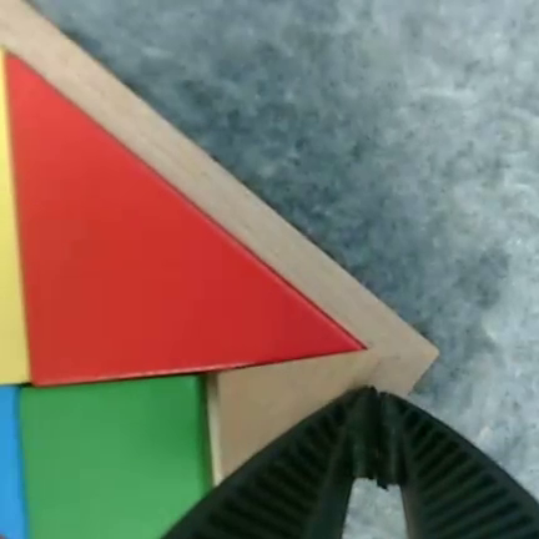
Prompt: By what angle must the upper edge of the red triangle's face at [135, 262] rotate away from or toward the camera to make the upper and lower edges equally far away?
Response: turn it 4° toward the camera

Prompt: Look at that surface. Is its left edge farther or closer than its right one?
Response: farther

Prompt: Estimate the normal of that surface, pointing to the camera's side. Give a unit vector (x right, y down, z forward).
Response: x=-0.17, y=-0.07, z=-0.98

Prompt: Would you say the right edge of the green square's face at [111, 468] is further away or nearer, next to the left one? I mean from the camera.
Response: nearer

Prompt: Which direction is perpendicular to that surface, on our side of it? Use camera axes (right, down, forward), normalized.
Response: x=-0.19, y=-0.06, z=-0.98

